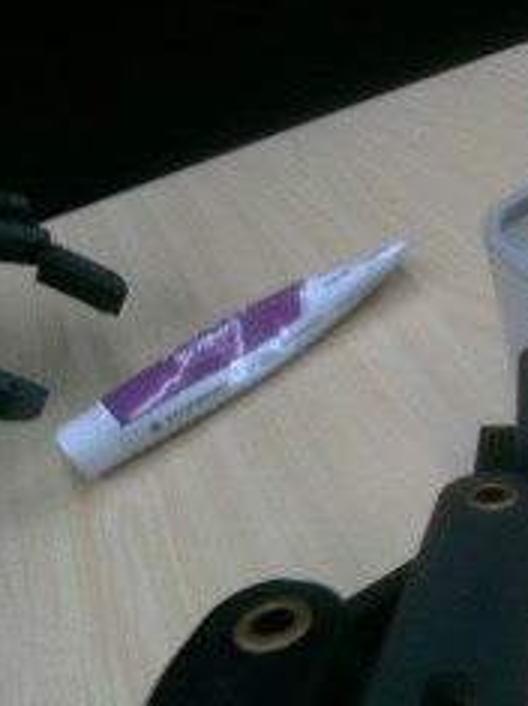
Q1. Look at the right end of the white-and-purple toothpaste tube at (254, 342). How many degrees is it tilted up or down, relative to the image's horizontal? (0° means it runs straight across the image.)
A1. Up by 32 deg

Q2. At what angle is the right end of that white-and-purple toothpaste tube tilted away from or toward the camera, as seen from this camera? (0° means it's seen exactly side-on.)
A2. Away by 7 deg

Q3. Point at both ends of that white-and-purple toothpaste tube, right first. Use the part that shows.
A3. (409, 245) and (69, 459)

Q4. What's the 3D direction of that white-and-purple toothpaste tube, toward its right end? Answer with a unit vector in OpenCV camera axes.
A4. x=0.82, y=-0.56, z=0.11

